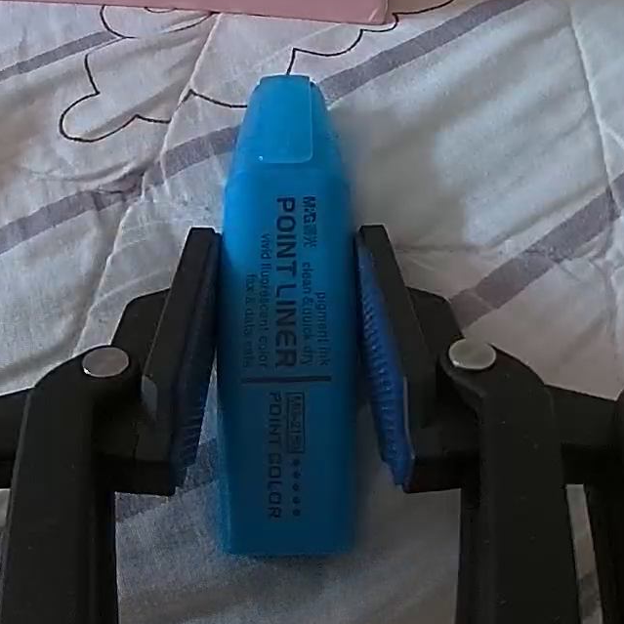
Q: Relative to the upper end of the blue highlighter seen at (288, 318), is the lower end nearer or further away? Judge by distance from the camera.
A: Nearer
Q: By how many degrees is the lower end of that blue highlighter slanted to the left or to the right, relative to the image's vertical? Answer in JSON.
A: {"direction": "left", "degrees": 1}
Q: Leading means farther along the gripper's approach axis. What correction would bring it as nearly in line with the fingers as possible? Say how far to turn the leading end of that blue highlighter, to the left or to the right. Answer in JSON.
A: {"turn": "left", "degrees": 1}
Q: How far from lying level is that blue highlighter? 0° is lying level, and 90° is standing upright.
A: 5 degrees
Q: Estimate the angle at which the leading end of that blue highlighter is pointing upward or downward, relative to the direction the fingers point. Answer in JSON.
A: {"direction": "up", "degrees": 36}
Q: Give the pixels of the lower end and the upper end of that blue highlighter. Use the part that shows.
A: (284, 559) and (291, 73)
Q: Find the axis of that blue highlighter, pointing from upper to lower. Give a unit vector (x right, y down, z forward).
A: (0.01, 0.94, -0.33)
